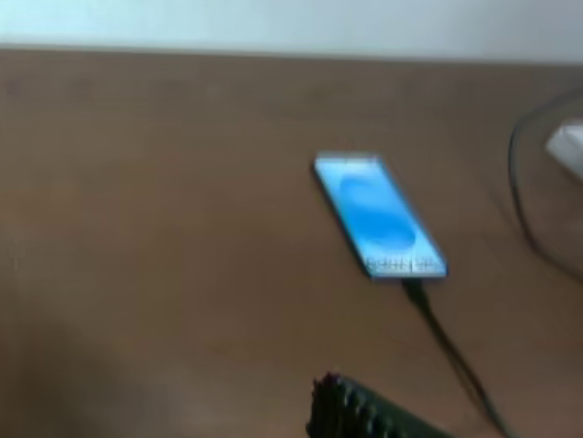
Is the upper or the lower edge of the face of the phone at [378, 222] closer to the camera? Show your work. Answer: Normal (right, down, forward): (0.33, -0.69, -0.65)
Result: Lower
